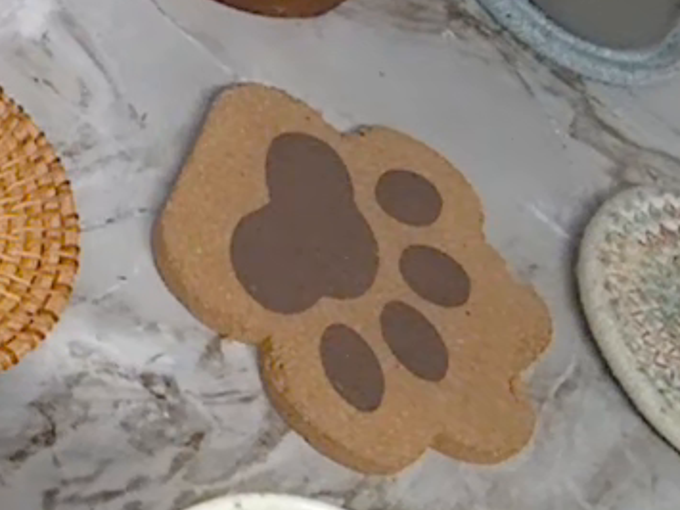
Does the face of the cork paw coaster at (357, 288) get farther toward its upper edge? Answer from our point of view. yes
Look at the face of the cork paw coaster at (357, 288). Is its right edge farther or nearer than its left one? farther
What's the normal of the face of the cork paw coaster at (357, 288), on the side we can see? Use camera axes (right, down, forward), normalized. (0.54, -0.51, -0.66)
